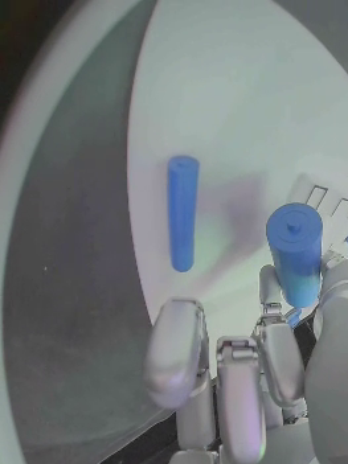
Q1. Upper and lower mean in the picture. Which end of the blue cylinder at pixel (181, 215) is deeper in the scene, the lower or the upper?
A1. The lower end.

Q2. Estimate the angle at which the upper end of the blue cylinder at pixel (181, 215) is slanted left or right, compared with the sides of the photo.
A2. 0°.

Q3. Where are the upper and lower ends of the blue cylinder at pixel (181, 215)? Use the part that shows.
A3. (183, 156) and (184, 271)

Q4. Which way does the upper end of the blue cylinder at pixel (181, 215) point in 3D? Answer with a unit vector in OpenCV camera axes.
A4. x=-0.08, y=-0.80, z=-0.60

